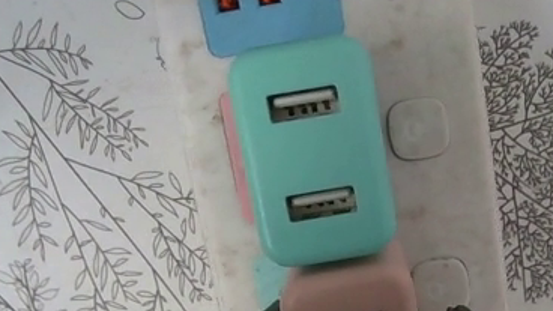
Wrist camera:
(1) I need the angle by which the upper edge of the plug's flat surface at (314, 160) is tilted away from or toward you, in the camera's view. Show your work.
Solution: Normal (right, down, forward): x=-0.08, y=0.06, z=-0.99
Result: 4 deg toward
